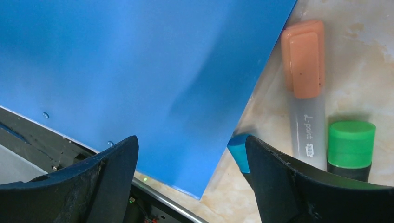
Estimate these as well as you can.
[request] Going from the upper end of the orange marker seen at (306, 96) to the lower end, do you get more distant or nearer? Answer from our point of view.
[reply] more distant
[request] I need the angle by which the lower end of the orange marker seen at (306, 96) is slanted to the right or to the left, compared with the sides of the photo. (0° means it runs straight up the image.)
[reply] to the right by 2 degrees
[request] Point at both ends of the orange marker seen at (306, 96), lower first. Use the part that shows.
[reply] (309, 168) and (303, 21)
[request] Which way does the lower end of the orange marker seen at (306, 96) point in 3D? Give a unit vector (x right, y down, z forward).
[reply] x=0.30, y=0.83, z=0.48
